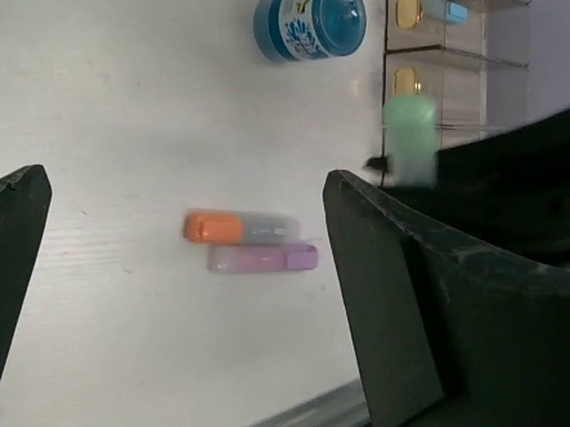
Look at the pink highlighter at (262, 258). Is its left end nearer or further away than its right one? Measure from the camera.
Nearer.

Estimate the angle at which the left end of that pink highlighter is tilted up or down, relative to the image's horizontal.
Down by 2°.

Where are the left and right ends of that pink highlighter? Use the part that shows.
(208, 261) and (317, 256)

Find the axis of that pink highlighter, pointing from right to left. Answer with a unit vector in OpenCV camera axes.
x=-0.78, y=0.00, z=-0.63

